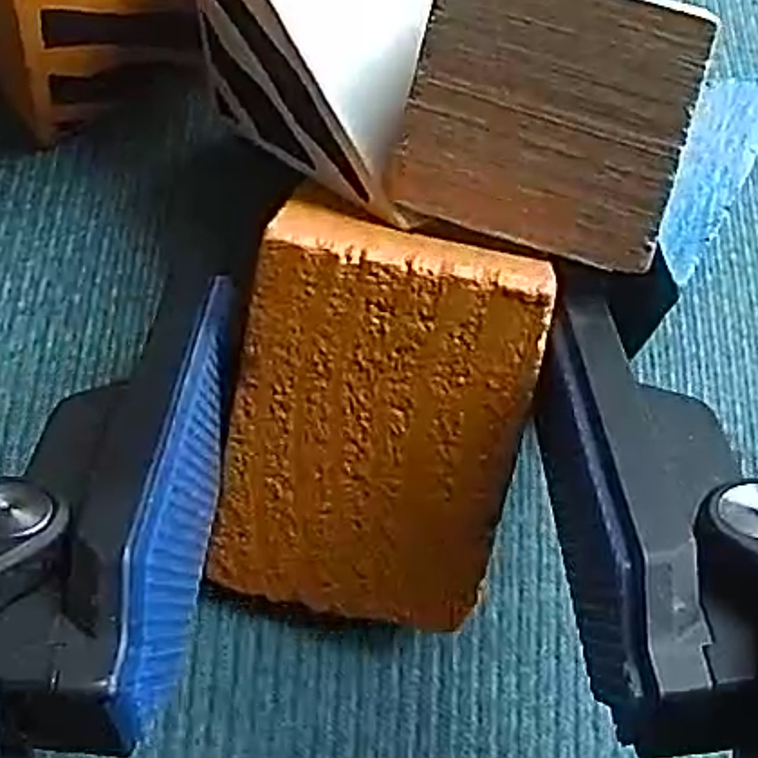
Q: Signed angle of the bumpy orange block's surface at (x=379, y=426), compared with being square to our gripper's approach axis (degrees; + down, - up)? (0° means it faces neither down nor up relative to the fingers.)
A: -15
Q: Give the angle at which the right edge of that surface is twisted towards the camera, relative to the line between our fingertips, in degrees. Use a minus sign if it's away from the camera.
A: 5
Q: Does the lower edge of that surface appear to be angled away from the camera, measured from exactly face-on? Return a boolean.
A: true
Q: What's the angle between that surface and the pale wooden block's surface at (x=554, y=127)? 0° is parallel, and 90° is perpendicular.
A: 5°
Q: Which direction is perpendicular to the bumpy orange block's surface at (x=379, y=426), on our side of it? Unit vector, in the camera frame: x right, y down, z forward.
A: x=-0.07, y=0.33, z=-0.94
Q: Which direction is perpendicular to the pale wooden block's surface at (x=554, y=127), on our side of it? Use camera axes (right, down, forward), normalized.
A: x=-0.16, y=0.35, z=-0.92
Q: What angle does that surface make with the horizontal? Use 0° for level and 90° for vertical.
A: 46°
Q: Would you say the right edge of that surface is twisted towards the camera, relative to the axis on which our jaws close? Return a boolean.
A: true
